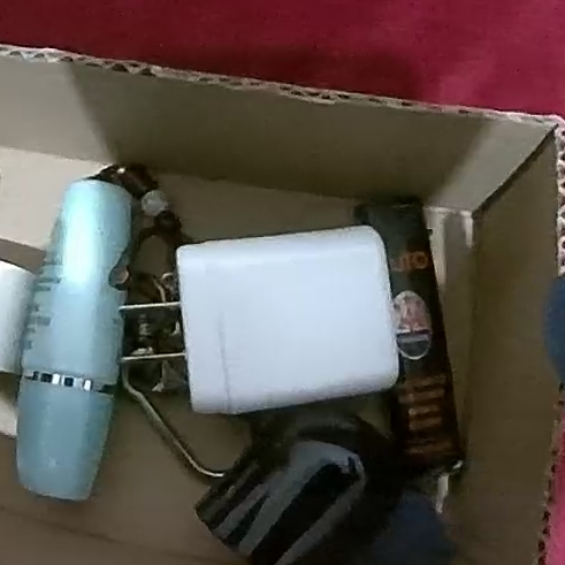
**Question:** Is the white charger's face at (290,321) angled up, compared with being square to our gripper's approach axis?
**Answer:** yes

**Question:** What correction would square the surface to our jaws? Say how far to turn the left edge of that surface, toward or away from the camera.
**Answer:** turn it away from the camera by 3 degrees

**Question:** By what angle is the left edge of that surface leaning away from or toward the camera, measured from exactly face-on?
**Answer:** toward the camera by 6 degrees

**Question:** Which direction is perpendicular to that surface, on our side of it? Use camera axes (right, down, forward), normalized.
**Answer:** x=0.09, y=-0.04, z=-1.00

